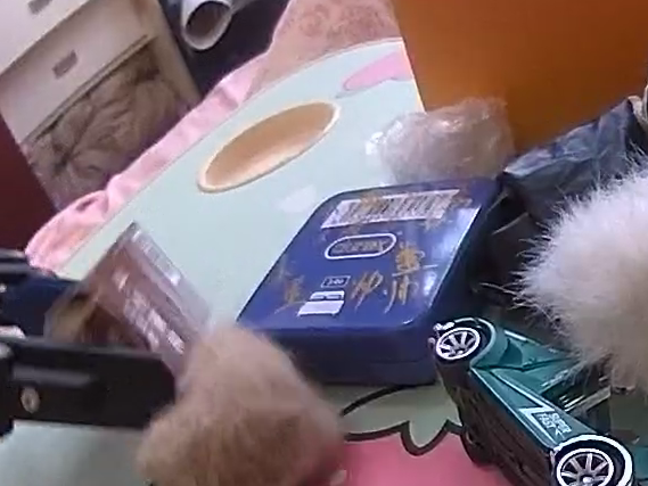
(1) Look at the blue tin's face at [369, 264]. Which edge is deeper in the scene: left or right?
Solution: Left
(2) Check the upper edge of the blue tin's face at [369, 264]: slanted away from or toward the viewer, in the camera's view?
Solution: Away
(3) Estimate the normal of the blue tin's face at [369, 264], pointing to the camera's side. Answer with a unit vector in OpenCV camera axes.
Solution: x=-0.45, y=-0.76, z=-0.47
